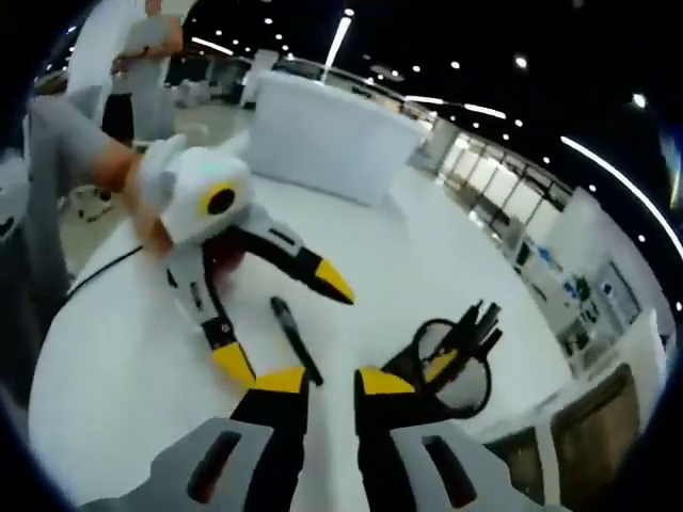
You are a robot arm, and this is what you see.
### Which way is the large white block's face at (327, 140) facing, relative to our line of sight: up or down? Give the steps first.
Normal (right, down, forward): [0.01, 0.75, -0.66]
Result: Down

